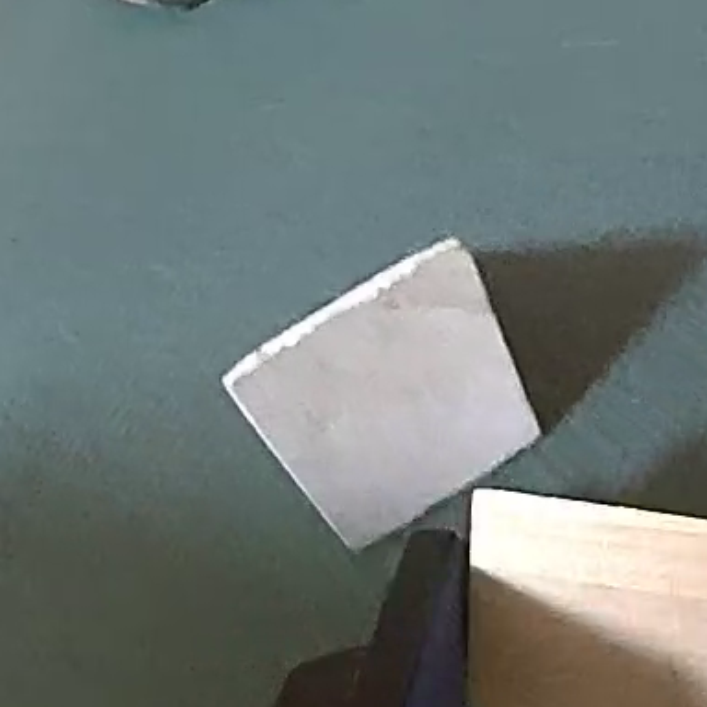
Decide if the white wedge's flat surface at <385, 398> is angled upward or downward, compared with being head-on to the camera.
Down.

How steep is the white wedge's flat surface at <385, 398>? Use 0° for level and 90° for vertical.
89°.

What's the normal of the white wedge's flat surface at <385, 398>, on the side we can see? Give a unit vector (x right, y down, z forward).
x=0.36, y=0.63, z=-0.68

